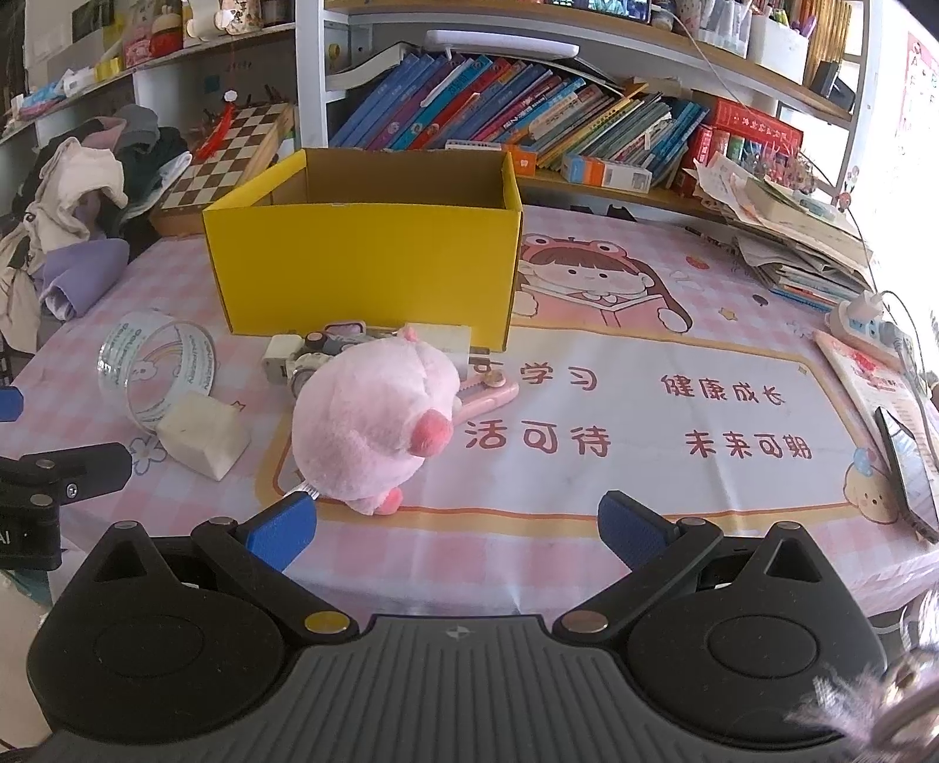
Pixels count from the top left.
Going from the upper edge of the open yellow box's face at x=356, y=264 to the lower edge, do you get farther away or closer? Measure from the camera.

Farther away.

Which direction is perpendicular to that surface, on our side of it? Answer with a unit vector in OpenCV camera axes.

x=-0.03, y=0.66, z=-0.75

